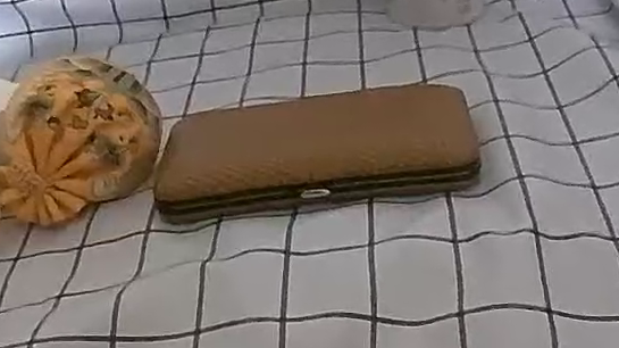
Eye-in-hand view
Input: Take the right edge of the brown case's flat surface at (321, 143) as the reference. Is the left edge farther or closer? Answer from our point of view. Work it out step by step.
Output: Normal (right, down, forward): x=-0.16, y=-0.81, z=-0.57
Result: farther
